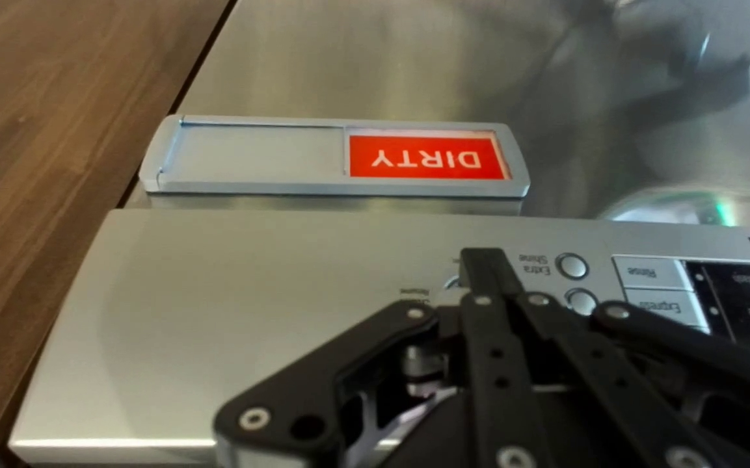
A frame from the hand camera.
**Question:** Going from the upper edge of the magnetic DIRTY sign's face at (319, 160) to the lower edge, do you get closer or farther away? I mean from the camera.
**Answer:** closer

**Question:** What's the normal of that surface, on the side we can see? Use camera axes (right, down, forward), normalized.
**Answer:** [0.07, -0.69, -0.72]

